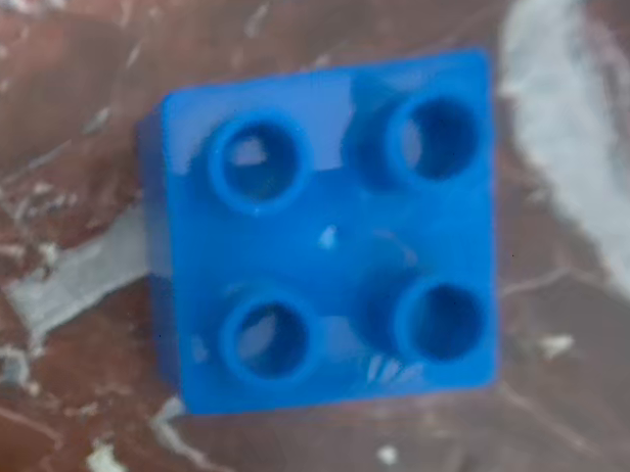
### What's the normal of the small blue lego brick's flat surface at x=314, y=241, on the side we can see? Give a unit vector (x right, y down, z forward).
(0.37, 0.03, -0.93)

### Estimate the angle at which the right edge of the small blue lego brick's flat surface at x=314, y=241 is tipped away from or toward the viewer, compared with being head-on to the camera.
22° away from the viewer

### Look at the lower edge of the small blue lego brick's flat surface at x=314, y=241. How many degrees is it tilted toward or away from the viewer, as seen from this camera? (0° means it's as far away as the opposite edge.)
2° away from the viewer

